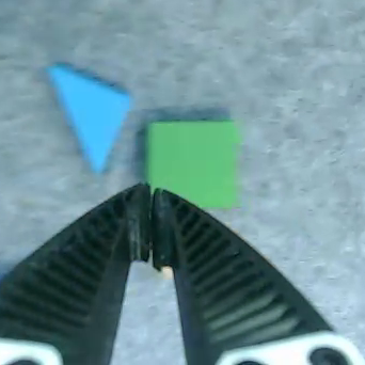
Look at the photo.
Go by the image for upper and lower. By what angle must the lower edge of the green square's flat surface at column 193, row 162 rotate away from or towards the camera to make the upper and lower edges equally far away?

Turn it towards the camera by 3 degrees.

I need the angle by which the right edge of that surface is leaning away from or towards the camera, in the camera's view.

Away from the camera by 2 degrees.

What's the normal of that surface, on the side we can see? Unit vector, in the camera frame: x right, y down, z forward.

[0.01, 0.08, -1.00]

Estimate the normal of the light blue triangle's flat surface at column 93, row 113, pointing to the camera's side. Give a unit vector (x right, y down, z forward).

[0.04, 0.34, -0.94]

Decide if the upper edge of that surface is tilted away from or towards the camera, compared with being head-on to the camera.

Towards the camera.

